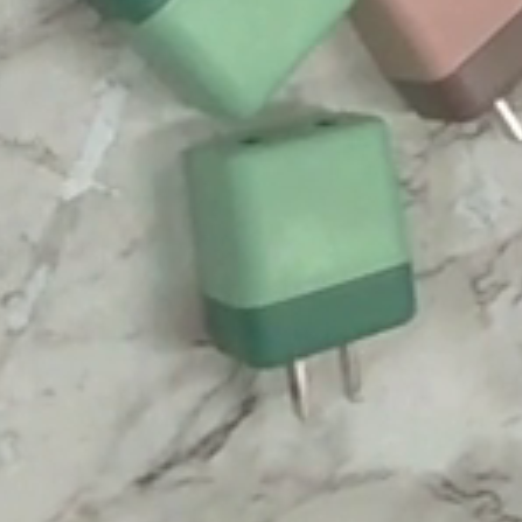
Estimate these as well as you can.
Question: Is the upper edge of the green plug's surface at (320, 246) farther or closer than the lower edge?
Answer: Closer.

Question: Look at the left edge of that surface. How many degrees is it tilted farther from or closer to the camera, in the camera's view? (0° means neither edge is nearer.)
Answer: 26° closer to the camera.

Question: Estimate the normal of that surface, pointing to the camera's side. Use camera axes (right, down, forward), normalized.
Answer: x=0.40, y=0.14, z=-0.91

